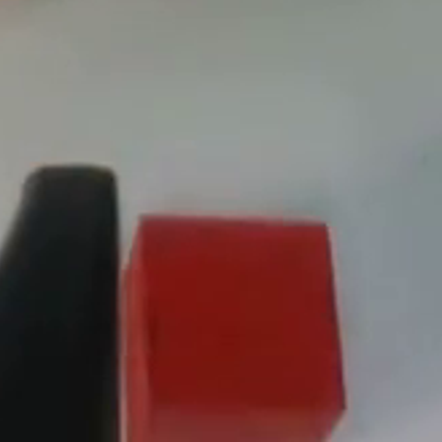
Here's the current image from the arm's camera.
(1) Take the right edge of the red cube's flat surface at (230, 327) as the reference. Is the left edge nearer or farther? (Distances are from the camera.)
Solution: Nearer.
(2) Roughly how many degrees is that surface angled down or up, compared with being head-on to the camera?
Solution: Up by 18 degrees.
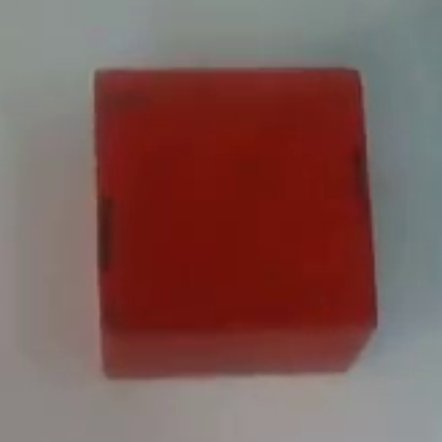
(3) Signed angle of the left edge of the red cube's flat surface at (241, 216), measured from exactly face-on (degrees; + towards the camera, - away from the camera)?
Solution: 3
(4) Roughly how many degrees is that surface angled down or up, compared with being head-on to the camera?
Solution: Up by 14 degrees.
